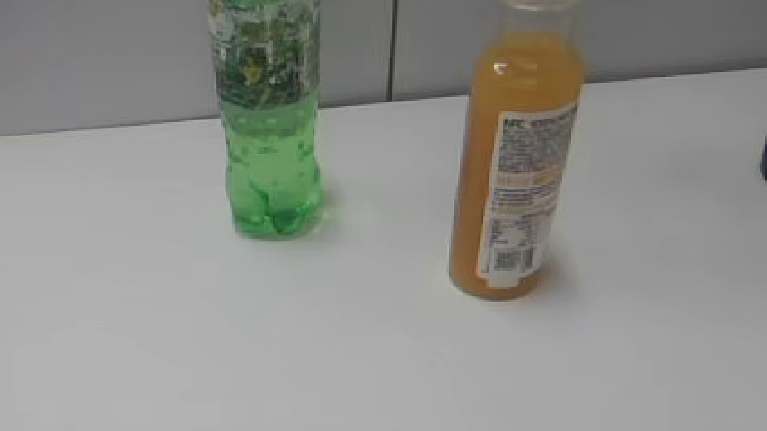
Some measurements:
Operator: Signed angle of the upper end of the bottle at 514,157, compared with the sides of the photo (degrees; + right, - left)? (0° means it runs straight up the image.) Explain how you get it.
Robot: Ends: upper 535,0; lower 495,299
Result: 7
